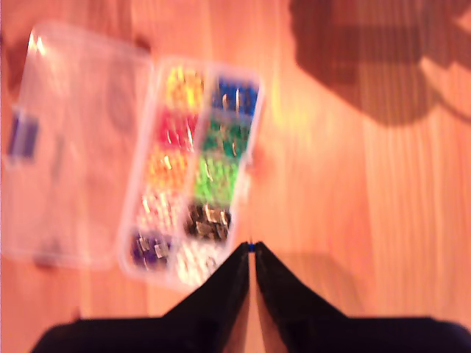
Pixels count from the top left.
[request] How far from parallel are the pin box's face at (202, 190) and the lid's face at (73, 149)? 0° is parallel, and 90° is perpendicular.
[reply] 5 deg
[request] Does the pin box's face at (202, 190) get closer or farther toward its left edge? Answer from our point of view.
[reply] farther
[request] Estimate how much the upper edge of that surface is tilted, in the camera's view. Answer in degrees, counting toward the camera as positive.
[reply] 0
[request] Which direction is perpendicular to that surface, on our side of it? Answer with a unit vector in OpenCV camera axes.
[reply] [-0.25, -0.04, -0.97]
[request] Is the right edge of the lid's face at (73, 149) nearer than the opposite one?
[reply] yes
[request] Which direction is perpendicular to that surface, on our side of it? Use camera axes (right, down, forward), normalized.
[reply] [-0.17, -0.02, -0.99]
